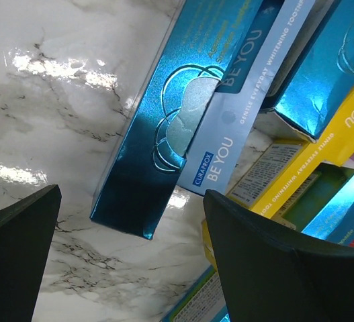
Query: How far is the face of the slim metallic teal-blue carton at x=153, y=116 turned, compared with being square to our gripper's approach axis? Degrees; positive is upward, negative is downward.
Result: 41
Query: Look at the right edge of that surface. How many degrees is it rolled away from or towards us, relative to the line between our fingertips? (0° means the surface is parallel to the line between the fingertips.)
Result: 9° away from us.
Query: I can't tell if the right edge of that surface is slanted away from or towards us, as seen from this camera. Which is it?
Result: Away from us.
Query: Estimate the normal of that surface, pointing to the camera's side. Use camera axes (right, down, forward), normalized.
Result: (0.28, 0.15, -0.95)
